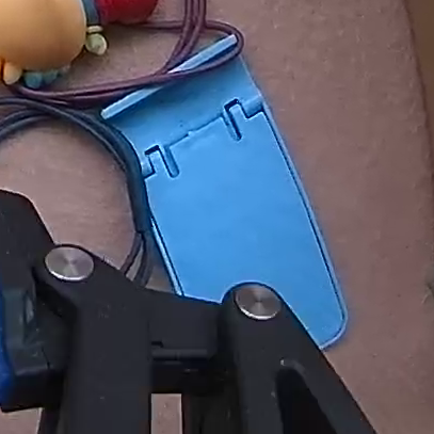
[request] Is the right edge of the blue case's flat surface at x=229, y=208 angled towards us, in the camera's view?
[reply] no
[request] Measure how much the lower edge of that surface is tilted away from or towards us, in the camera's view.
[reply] away by 3°
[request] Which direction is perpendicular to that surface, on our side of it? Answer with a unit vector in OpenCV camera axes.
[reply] (0.12, 0.07, -0.99)
